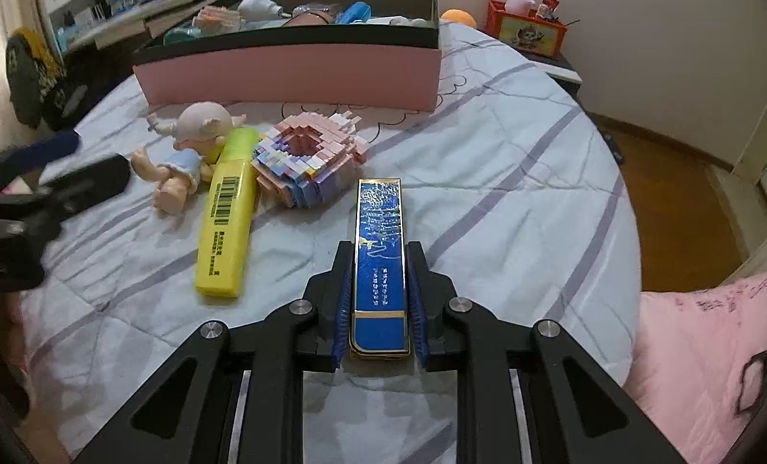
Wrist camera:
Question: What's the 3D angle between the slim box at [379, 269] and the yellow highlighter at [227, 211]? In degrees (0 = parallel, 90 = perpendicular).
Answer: 11°

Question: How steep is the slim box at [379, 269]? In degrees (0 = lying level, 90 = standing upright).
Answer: 1°

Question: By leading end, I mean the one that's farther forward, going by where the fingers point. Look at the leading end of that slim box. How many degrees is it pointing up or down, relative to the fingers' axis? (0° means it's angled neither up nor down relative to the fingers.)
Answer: 32° up

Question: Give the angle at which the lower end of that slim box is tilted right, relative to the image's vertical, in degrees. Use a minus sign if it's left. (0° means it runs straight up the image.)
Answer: 0

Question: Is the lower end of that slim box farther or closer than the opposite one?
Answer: closer

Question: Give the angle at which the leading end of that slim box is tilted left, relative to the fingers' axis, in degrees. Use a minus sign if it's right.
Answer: -1

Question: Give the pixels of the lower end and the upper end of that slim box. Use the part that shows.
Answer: [378, 358] and [380, 178]

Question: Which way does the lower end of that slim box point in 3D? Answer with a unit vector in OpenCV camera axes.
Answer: [0.00, 0.84, -0.54]

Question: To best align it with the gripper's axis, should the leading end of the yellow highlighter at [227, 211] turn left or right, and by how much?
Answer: turn it 12° right

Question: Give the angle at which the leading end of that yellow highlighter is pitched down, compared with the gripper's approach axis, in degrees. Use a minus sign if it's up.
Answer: -36

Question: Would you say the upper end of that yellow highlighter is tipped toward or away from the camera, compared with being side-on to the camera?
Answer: away from the camera

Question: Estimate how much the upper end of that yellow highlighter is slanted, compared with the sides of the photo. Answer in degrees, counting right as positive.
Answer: 8

